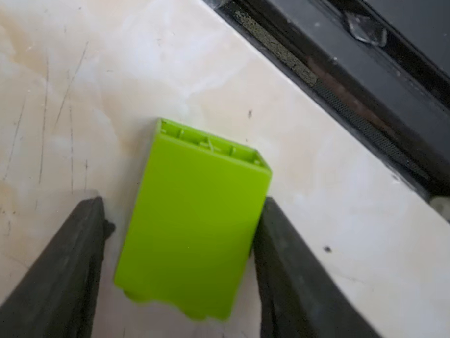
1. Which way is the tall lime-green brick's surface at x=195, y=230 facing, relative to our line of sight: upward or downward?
Down.
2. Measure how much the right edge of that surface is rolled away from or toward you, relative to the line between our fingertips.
1 deg away.
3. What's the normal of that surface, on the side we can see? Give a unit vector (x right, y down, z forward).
[0.17, 0.38, -0.91]
